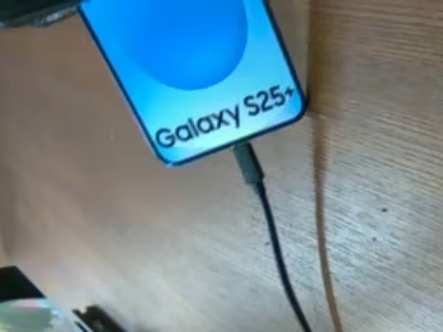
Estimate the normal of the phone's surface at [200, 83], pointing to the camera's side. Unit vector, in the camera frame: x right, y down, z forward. x=-0.09, y=0.21, z=-0.97
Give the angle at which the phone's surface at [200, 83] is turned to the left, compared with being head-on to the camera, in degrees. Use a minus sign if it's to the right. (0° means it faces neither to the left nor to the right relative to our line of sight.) 7
